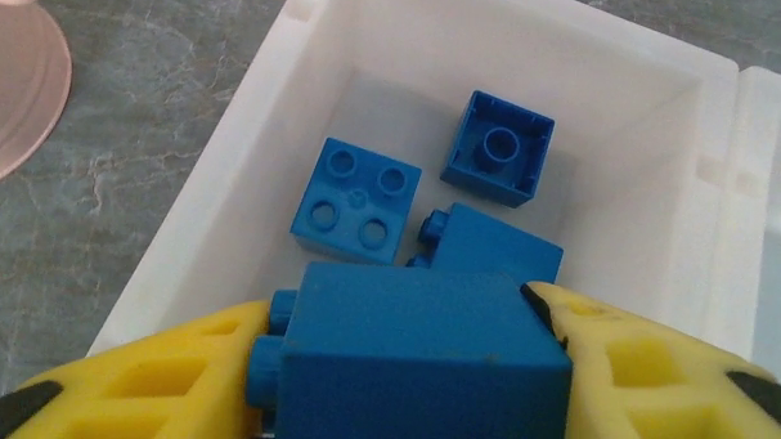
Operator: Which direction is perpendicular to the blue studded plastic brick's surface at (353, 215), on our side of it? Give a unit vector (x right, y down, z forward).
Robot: (0.13, -0.09, -0.99)
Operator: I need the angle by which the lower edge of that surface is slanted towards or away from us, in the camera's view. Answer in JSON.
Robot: {"direction": "towards", "degrees": 6}
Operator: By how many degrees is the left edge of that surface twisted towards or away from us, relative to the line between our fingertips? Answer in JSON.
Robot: {"direction": "towards", "degrees": 10}
